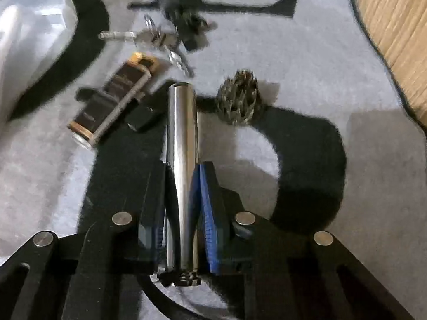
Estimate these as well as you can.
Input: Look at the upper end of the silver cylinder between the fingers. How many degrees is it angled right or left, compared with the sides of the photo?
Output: 0 deg
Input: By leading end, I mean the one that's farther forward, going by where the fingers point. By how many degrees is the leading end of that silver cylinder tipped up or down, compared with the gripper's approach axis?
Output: 46 deg up
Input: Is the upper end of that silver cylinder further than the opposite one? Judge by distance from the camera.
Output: yes
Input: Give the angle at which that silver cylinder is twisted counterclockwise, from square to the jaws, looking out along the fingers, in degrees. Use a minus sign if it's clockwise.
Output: 0
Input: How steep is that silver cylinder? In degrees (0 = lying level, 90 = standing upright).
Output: 7 deg
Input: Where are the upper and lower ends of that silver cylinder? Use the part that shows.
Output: (181, 83) and (182, 286)
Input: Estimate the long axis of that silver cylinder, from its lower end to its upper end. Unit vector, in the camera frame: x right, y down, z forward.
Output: [-0.05, -0.96, 0.29]
